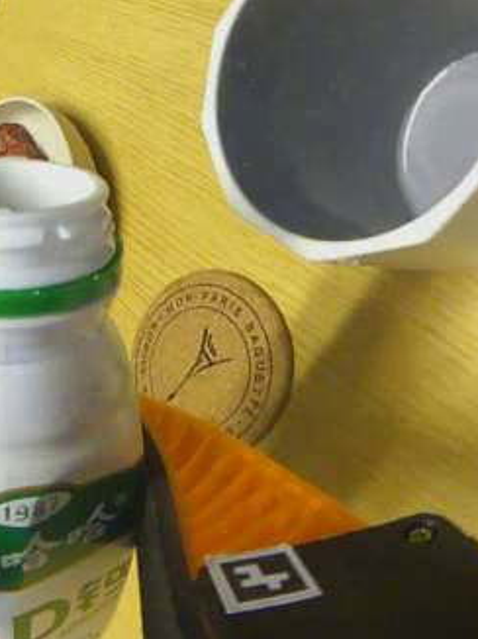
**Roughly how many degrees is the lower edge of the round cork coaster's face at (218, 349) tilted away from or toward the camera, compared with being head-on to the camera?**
Toward by 6 degrees

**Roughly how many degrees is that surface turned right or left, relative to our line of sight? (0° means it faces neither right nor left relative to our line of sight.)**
Left by 43 degrees

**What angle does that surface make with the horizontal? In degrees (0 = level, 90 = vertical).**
3 degrees

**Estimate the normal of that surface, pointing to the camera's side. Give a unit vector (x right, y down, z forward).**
(-0.66, -0.11, -0.75)

